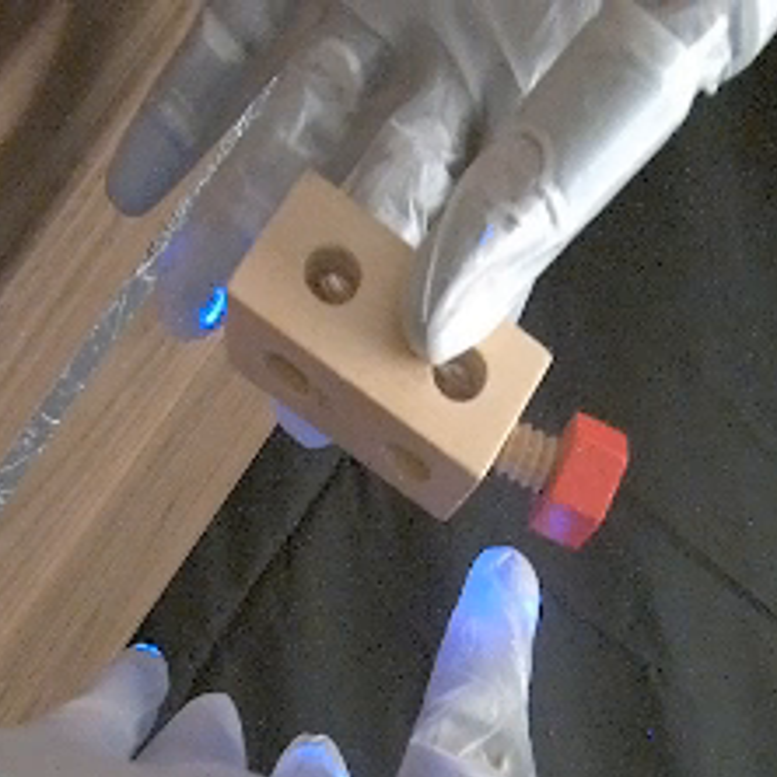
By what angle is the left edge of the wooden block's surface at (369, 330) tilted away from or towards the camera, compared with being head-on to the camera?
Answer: towards the camera by 10 degrees
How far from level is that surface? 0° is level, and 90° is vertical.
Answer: 86 degrees
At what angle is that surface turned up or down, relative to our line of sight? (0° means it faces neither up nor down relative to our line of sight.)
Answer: up by 30 degrees
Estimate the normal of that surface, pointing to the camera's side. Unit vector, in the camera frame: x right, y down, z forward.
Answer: (0.17, -0.44, -0.88)
